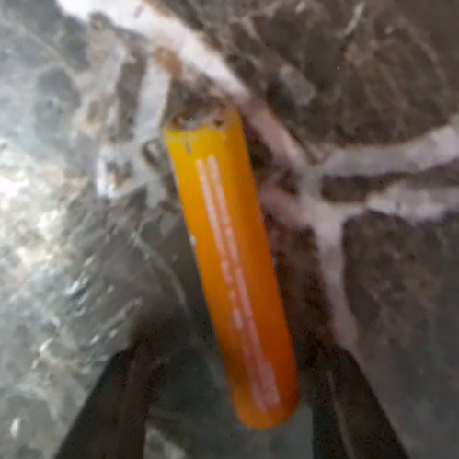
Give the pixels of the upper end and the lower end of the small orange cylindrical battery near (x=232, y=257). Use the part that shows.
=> (x=194, y=113) and (x=276, y=424)
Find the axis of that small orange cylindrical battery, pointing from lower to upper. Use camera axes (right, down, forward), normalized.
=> [-0.25, -0.86, -0.44]
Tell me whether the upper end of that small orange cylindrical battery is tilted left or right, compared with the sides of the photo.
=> left
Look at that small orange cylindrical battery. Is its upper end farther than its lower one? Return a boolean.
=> false
